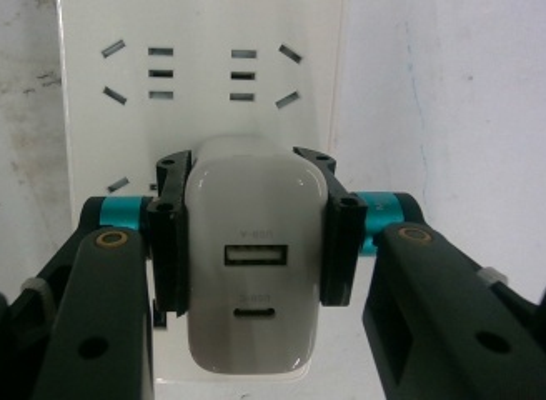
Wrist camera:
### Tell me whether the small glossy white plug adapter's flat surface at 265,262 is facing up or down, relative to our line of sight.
down

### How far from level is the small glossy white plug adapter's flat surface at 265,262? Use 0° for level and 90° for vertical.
1 deg

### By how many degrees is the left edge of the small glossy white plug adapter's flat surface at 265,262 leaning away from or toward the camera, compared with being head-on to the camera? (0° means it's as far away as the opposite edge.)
toward by 9 deg

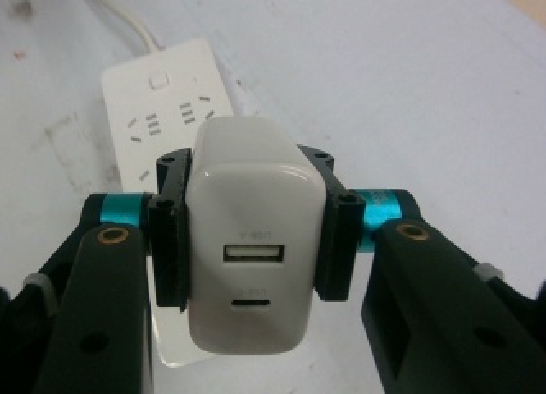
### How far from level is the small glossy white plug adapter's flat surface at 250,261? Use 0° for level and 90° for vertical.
40 deg

